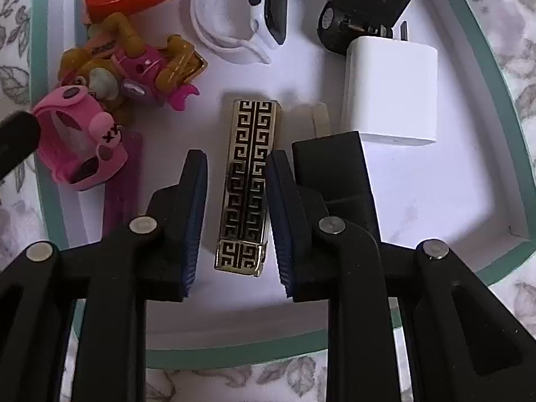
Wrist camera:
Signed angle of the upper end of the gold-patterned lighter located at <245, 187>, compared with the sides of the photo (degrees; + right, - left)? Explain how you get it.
Ends: upper <254, 99>; lower <236, 274>
Result: 6

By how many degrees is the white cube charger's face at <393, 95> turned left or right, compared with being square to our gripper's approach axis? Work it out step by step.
Normal (right, down, forward): [-0.02, 0.09, -1.00]
Fingers: [-0.10, -0.60, 0.80]
Result: 8° left.

